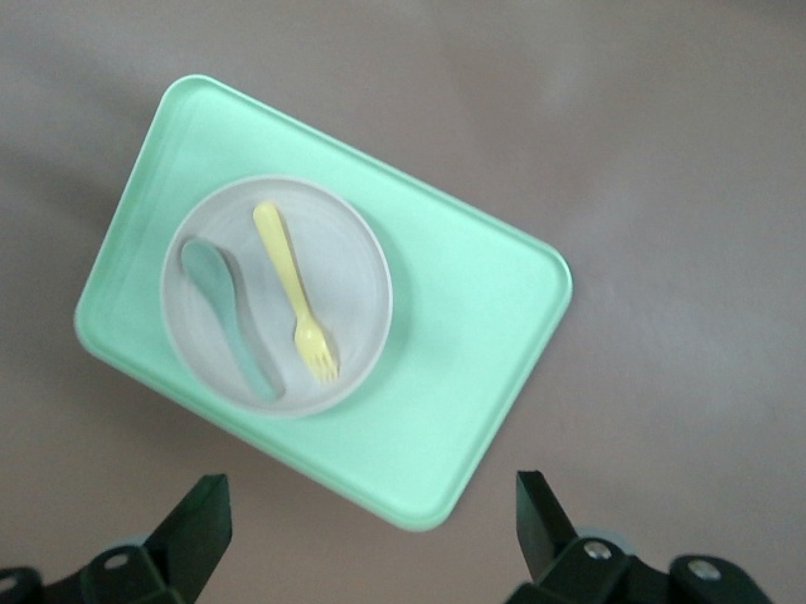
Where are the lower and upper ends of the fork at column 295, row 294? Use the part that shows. column 326, row 382 and column 262, row 202
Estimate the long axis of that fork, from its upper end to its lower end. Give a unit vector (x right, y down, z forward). x=0.32, y=0.94, z=0.06
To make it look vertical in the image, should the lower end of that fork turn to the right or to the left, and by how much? Turn it left by 20°
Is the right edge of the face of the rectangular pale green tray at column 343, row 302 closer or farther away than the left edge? Closer
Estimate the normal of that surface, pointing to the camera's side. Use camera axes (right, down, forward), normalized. x=-0.12, y=0.08, z=-0.99
